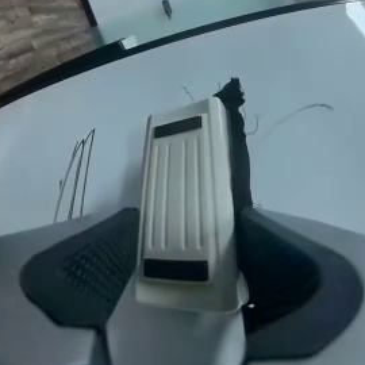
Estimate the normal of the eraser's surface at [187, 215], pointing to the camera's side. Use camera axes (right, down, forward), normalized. x=-0.36, y=-0.26, z=-0.90
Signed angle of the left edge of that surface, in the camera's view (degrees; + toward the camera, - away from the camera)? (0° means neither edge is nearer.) -20
